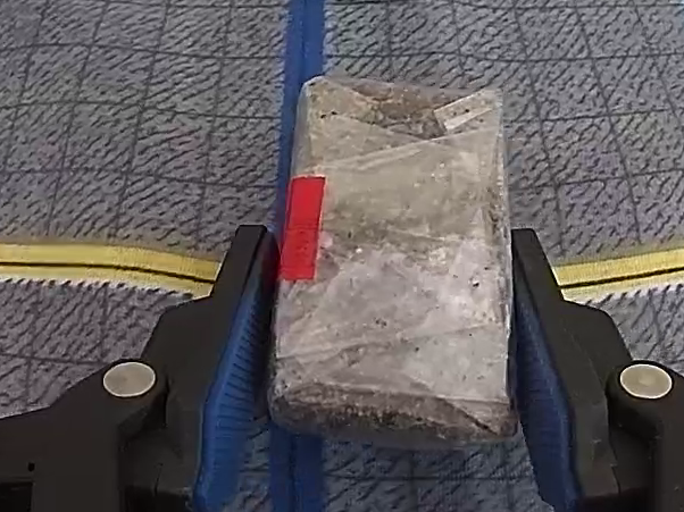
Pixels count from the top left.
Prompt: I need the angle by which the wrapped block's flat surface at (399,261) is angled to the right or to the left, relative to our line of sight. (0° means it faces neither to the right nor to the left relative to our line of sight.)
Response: 0 degrees

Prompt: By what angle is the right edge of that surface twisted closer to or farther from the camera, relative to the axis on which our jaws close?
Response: 1 degree closer

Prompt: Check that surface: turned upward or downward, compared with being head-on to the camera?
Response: up

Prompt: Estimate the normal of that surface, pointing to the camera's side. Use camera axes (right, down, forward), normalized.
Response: [-0.07, -0.42, -0.91]

